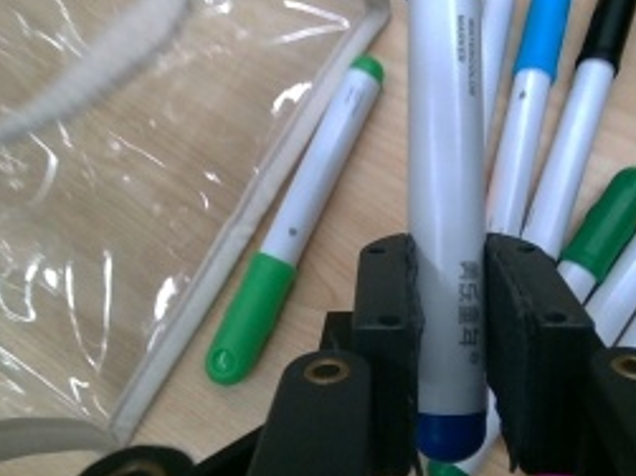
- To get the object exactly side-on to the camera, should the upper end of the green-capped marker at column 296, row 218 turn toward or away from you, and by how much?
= turn it toward me by 12°
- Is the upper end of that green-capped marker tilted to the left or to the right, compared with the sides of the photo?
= right
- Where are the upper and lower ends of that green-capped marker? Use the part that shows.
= column 371, row 58 and column 220, row 383
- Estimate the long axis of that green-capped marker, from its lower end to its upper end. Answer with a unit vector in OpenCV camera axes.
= (0.40, -0.90, 0.17)
